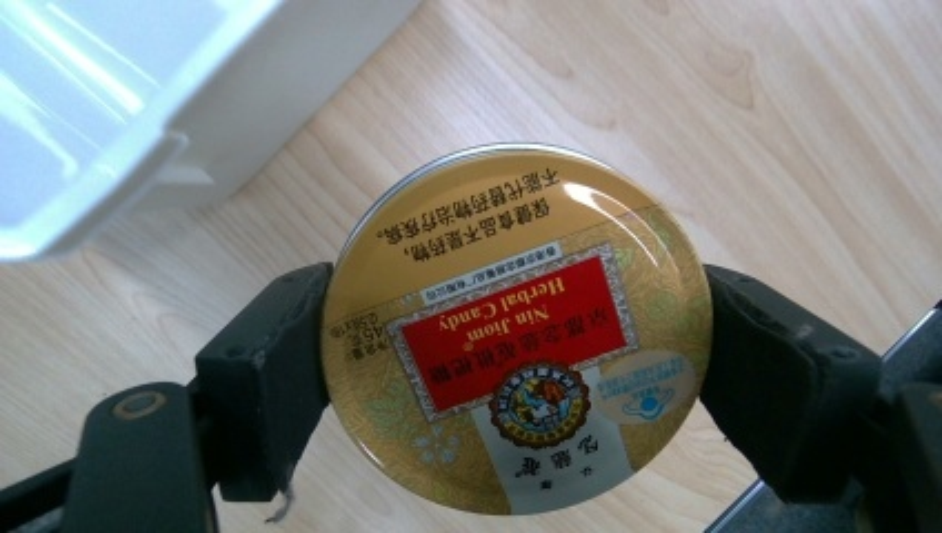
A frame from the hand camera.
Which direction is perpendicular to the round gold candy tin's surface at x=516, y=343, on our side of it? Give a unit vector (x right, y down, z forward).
(0.05, 0.25, -0.97)
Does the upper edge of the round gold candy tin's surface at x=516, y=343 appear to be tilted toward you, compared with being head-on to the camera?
yes
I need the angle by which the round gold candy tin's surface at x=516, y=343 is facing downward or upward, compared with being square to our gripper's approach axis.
upward by 3 deg
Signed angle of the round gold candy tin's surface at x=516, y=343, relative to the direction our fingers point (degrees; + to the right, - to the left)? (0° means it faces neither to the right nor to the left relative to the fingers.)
2
